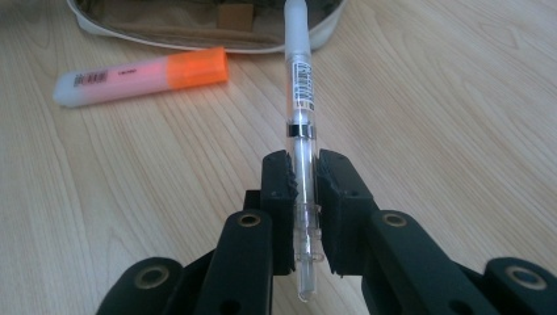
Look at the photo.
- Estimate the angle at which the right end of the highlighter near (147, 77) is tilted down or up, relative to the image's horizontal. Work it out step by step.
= Ends: right (227, 61); left (52, 95)
Result: up by 11°
